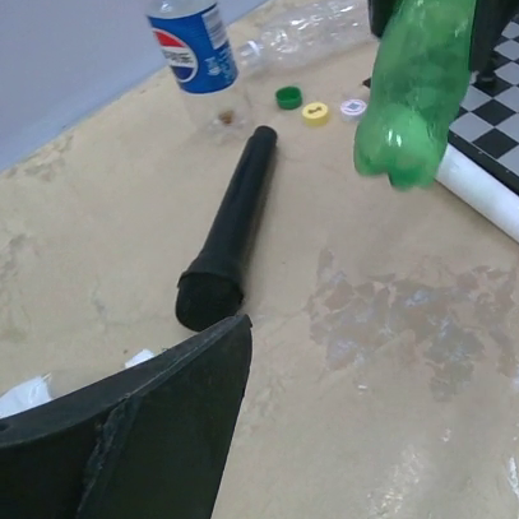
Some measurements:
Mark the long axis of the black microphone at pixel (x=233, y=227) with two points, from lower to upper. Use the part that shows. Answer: (x=198, y=331) and (x=268, y=126)
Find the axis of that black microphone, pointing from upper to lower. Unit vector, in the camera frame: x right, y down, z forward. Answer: (-0.19, 0.73, -0.66)
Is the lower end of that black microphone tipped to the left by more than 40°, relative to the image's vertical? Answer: No.
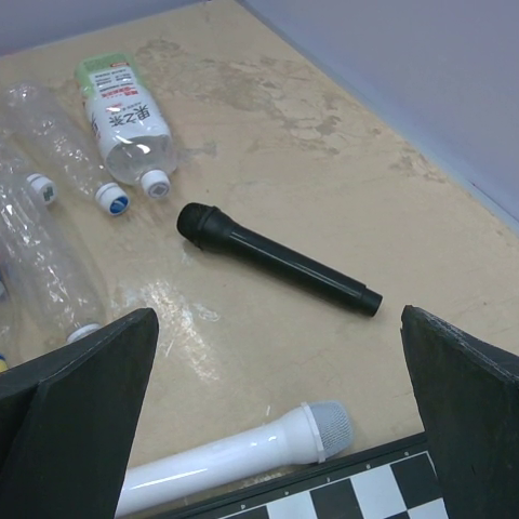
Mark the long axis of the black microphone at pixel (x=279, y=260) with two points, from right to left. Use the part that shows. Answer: (x=378, y=307) and (x=179, y=213)
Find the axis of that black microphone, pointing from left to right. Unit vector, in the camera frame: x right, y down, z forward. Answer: (0.89, 0.42, -0.16)
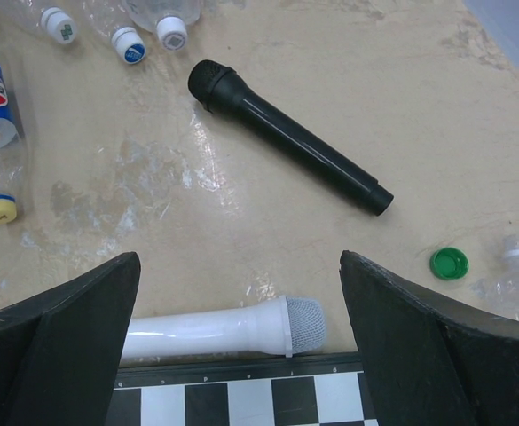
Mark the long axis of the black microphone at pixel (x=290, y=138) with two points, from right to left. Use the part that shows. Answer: (x=386, y=207) and (x=193, y=69)
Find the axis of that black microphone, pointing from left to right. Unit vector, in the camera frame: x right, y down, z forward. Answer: (0.80, 0.60, -0.07)
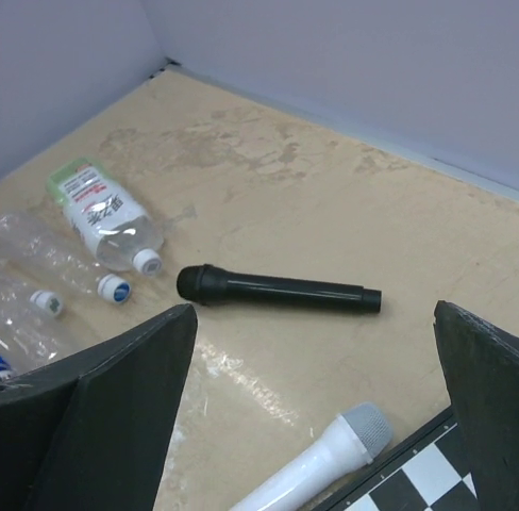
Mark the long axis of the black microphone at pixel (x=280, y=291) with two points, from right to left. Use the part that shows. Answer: (x=381, y=300) and (x=176, y=281)
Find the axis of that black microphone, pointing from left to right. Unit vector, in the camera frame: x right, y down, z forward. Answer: (0.96, 0.08, -0.26)
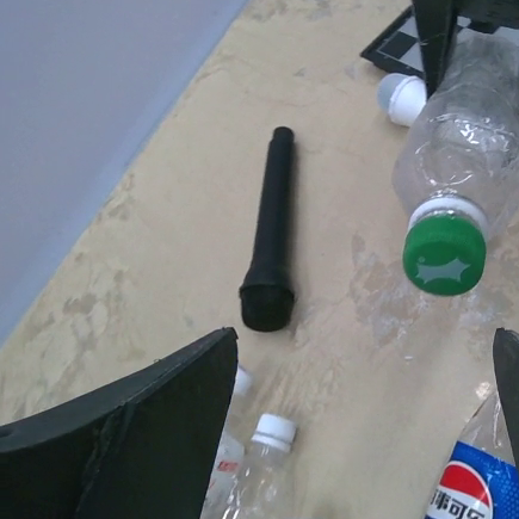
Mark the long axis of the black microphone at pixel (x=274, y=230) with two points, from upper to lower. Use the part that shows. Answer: (x=283, y=126) and (x=266, y=331)
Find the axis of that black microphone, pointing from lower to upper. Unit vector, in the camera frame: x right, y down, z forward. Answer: (0.08, -0.83, 0.55)
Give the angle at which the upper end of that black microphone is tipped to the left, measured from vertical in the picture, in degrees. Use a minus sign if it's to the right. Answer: -5
